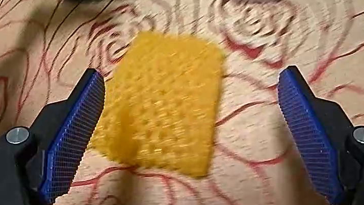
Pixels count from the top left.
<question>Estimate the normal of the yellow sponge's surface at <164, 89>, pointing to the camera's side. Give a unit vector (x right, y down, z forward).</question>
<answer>[-0.24, -0.45, -0.86]</answer>
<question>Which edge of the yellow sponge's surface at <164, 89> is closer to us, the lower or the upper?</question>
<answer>lower</answer>
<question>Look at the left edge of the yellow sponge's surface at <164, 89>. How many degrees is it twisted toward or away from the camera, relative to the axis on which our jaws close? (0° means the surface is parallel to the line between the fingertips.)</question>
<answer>13 deg away</answer>
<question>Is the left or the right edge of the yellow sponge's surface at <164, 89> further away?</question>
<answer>left</answer>
